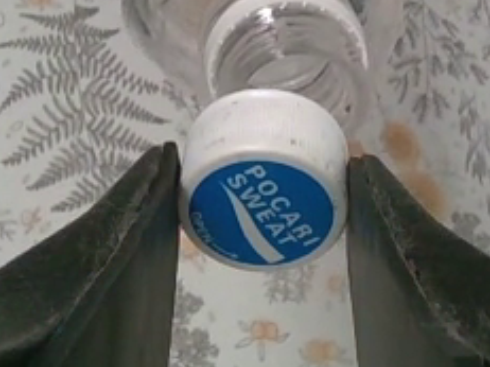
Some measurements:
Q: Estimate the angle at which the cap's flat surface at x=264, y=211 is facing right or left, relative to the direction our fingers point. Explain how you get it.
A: Normal (right, down, forward): x=-0.01, y=0.61, z=-0.79
Fingers: x=0.03, y=-0.85, z=0.53
Result: 2 degrees right.
